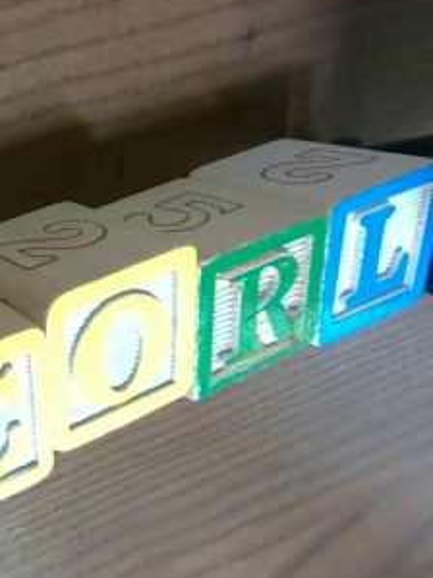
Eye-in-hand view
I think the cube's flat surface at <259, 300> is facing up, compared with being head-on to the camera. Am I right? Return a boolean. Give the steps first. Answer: Normal (right, down, forward): (0.76, 0.32, -0.56)
Result: false
